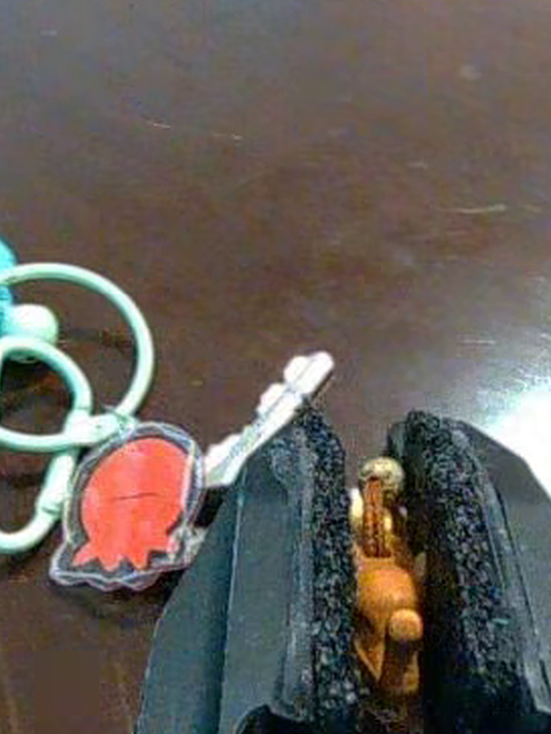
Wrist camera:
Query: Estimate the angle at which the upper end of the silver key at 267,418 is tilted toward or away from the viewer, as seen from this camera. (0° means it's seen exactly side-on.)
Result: 31° away from the viewer
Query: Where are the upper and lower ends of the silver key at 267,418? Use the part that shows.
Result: 328,354 and 205,483
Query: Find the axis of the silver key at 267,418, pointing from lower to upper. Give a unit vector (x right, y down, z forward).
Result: (0.59, -0.58, 0.56)
